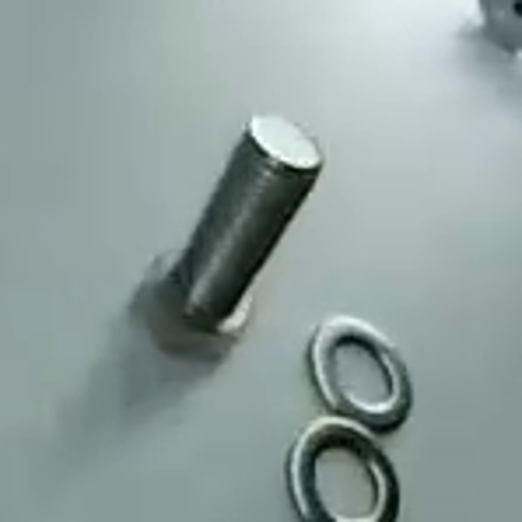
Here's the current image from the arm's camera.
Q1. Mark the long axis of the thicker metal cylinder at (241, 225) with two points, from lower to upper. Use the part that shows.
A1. (182, 324) and (296, 125)

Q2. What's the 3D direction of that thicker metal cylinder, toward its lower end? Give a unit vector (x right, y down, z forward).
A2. x=-0.43, y=0.62, z=0.65

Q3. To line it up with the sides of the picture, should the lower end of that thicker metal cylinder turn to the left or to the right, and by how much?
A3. Turn it 30° to the right.

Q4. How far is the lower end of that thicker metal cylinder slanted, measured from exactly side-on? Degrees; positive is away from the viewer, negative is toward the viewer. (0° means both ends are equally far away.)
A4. 40

